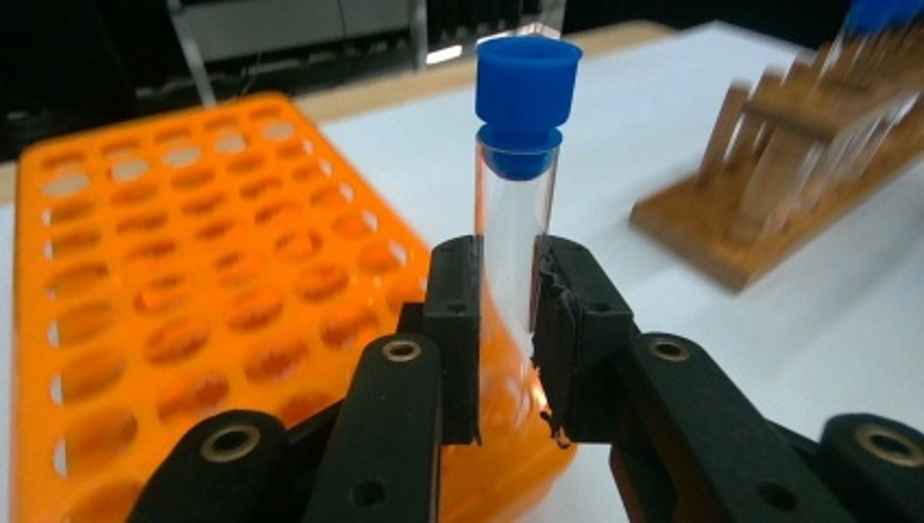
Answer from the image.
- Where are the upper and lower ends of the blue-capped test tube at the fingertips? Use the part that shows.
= <524, 37> and <505, 352>
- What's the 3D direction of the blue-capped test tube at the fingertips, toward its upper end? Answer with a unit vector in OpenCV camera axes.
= [-0.02, -0.78, -0.63]
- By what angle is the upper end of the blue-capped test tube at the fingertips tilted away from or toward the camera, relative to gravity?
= Away from the camera by 3°.
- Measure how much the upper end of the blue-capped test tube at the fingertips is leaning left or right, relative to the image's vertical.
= Right by 4°.
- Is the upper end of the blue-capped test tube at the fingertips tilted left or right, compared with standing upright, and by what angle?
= Left by 3°.
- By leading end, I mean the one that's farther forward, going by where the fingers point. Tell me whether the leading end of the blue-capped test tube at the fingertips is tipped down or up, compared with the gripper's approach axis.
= Down.
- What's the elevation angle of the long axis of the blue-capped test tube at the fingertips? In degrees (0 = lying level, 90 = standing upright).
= 86°.
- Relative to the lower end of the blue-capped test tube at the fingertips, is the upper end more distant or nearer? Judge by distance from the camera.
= Nearer.
